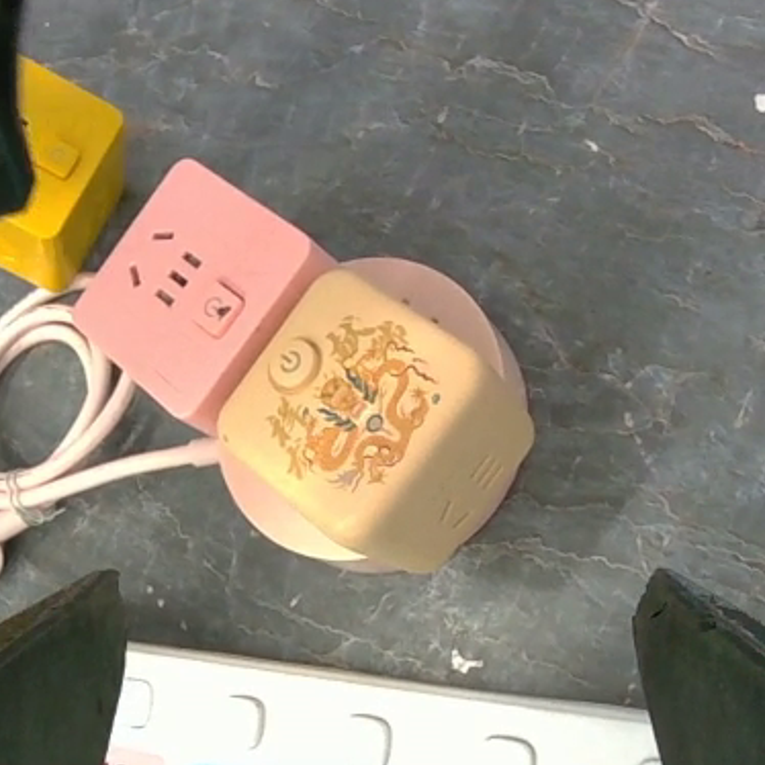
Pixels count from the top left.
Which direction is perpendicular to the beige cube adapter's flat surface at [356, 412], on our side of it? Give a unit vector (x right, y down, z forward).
[-0.38, -0.32, -0.87]
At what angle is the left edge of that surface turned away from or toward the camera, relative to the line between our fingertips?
Away by 22°
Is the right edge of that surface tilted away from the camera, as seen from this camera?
No
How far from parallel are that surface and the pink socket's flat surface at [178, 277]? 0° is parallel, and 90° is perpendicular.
1°
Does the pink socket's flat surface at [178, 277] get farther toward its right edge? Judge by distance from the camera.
No
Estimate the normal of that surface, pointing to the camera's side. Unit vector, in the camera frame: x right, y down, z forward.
[-0.39, -0.33, -0.86]
